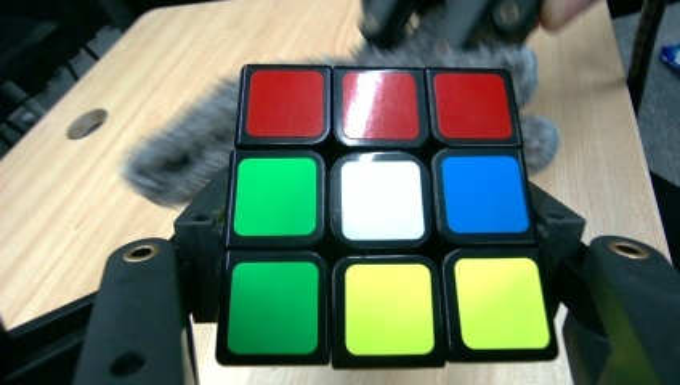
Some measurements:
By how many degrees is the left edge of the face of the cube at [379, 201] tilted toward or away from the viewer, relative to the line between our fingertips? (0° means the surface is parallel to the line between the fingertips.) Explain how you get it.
Normal (right, down, forward): [0.00, -0.23, -0.97]
Line between the fingertips: [1.00, 0.00, 0.00]
Result: 0°.
